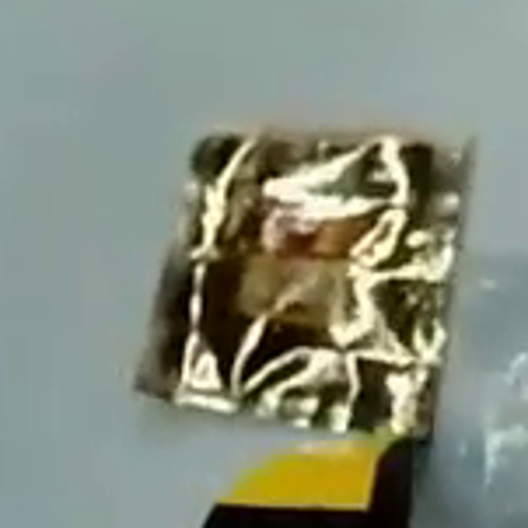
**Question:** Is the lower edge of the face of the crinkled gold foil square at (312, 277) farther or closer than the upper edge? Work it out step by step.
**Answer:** Normal (right, down, forward): x=-0.40, y=-0.31, z=-0.86
Result: closer

